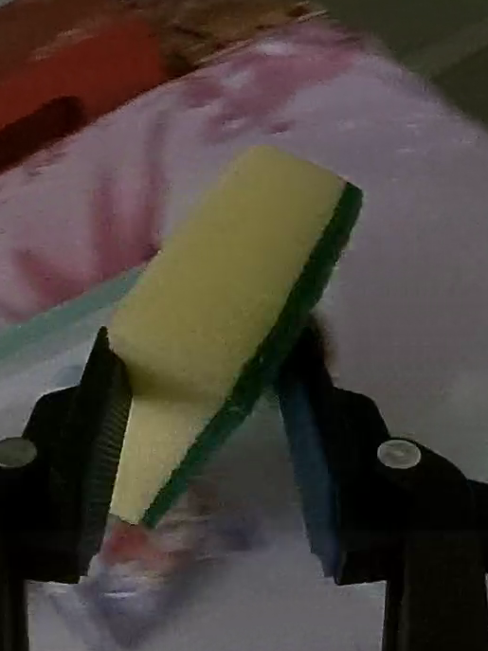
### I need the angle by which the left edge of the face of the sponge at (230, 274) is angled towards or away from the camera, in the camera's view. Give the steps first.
Normal (right, down, forward): x=-0.05, y=-0.35, z=-0.94
Result: away by 4°

